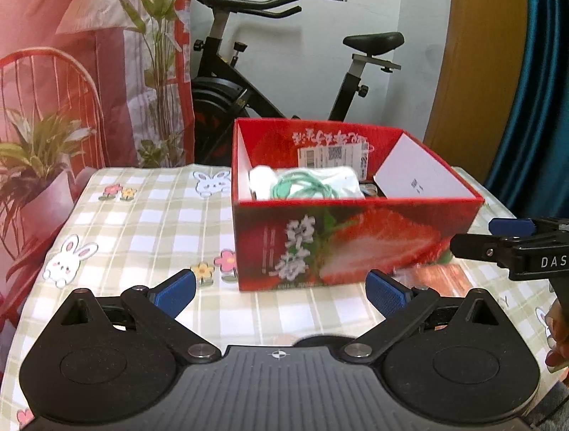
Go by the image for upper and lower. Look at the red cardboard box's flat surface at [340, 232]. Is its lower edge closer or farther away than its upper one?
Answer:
Farther away.
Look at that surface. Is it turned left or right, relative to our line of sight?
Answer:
Right.
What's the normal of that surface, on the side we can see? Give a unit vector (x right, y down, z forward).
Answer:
(0.14, 0.61, -0.78)
